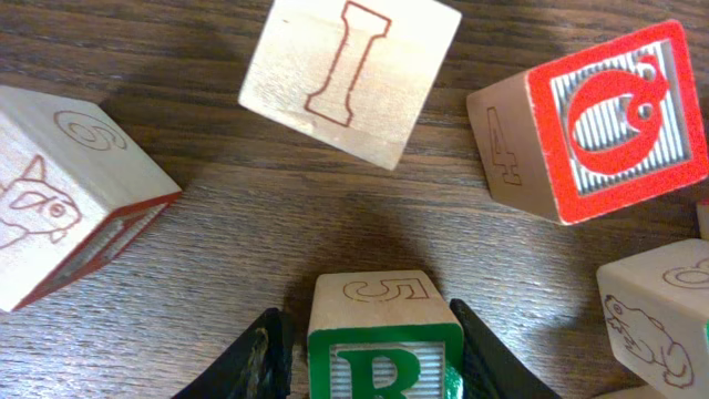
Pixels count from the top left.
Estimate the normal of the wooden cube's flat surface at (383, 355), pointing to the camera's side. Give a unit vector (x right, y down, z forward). [0.02, 0.15, -0.99]
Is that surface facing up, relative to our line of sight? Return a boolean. false
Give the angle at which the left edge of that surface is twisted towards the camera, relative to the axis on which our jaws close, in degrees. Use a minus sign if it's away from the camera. 1
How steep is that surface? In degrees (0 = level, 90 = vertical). 2 degrees
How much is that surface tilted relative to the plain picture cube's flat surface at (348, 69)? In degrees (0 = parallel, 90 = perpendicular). 0 degrees
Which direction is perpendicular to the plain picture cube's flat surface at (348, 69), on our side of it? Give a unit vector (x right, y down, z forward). [0.01, 0.15, -0.99]
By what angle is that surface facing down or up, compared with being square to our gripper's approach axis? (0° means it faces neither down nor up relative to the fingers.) up by 17 degrees
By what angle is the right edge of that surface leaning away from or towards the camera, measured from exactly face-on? 0 degrees
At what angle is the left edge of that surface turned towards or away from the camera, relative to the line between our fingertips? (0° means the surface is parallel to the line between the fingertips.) towards by 1 degree
